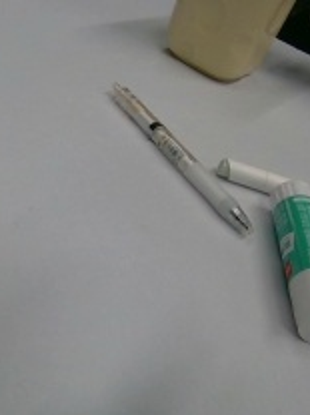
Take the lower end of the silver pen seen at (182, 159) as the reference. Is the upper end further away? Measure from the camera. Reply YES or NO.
YES
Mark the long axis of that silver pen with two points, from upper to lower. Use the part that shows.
(113, 86) and (250, 232)
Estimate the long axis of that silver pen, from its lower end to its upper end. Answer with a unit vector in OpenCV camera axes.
x=-0.54, y=-0.67, z=0.51
